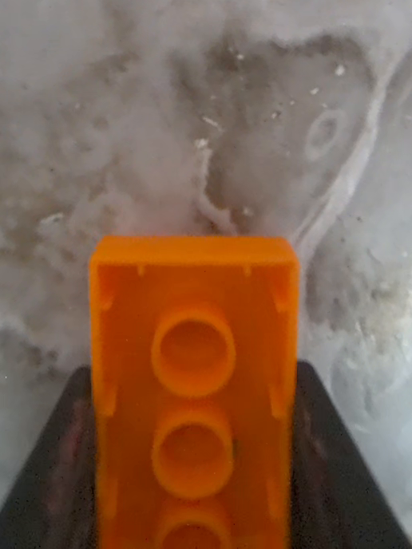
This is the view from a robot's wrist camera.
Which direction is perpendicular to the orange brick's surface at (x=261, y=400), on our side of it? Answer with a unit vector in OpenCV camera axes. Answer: x=-0.04, y=0.29, z=-0.96
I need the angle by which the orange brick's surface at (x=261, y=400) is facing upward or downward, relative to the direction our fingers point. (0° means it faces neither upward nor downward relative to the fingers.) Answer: 27° upward.
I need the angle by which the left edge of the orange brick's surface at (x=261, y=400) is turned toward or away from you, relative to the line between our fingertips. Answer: 4° away from me.
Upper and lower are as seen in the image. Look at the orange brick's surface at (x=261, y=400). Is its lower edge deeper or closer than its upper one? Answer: Deeper.
